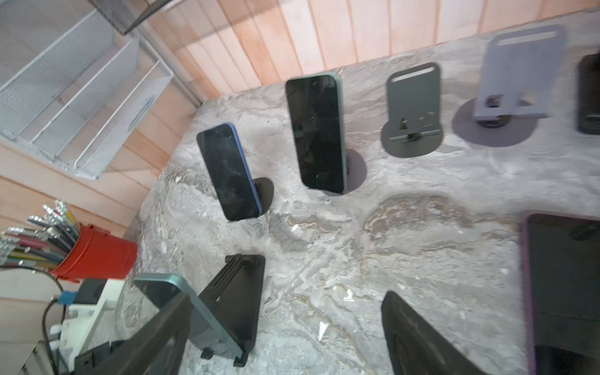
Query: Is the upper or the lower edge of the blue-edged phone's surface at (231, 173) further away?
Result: The lower edge
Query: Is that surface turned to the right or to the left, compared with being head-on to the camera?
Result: To the left
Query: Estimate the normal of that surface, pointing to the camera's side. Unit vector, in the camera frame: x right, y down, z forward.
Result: (-0.22, 0.33, -0.92)
